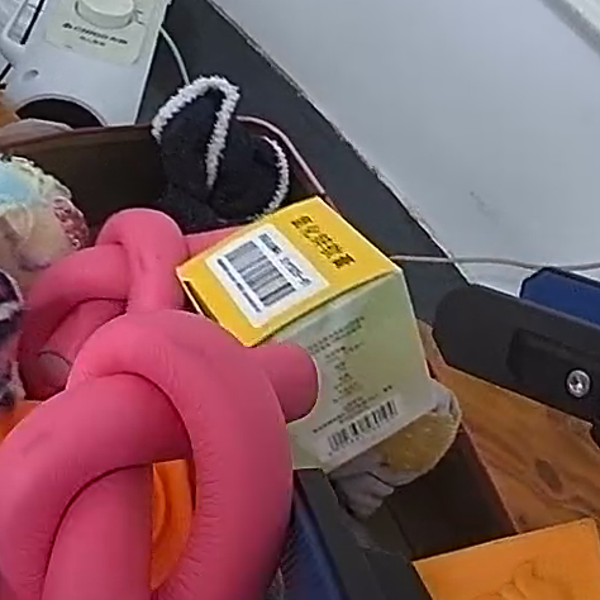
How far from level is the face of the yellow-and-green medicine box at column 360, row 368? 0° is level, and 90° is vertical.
51 degrees
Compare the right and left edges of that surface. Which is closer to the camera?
left
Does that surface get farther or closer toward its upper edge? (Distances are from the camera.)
closer
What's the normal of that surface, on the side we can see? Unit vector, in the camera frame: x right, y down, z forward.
x=0.57, y=0.32, z=-0.76
